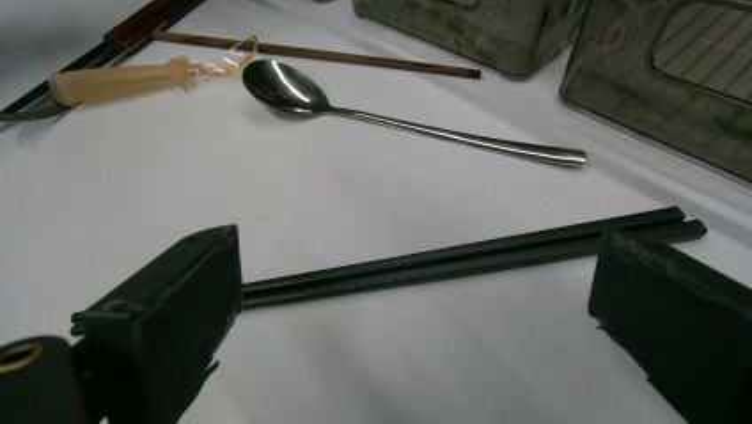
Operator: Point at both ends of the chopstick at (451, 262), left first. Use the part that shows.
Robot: (242, 298) and (702, 217)
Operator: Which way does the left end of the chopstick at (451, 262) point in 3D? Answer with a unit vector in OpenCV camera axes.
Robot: [-0.98, 0.17, 0.00]
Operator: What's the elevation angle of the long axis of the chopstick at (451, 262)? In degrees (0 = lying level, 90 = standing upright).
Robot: 1°
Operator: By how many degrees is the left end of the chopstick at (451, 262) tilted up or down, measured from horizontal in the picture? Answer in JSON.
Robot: {"direction": "down", "degrees": 10}
